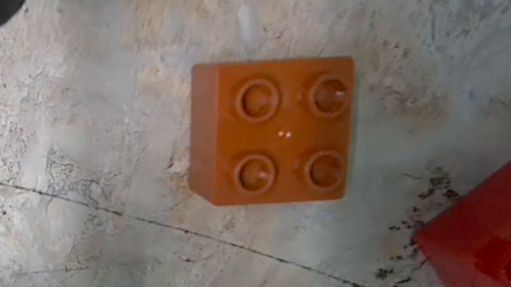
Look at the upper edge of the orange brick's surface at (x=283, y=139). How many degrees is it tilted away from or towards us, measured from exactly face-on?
6 deg towards us
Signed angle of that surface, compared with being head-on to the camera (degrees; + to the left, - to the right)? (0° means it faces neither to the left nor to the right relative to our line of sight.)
-23
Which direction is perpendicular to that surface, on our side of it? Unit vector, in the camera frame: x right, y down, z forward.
x=0.35, y=0.10, z=-0.93
